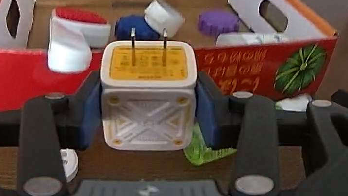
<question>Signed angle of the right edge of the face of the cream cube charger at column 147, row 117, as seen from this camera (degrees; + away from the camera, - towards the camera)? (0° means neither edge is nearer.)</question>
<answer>1</answer>
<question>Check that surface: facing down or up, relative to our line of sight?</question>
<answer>Down.</answer>
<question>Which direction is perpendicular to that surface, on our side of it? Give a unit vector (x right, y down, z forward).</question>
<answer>[0.08, 0.61, -0.79]</answer>
